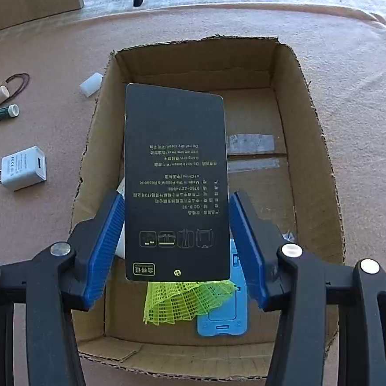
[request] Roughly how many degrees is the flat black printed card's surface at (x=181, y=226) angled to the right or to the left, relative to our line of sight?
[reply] To the right by 3 deg.
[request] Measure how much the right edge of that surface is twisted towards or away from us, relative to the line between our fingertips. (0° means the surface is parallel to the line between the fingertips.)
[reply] Away from us by 1 deg.
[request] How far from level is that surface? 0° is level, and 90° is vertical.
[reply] 24 deg.
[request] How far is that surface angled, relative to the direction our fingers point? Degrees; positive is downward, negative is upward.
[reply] -26
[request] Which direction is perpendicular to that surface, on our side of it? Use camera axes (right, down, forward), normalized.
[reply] (0.09, 0.03, -0.99)
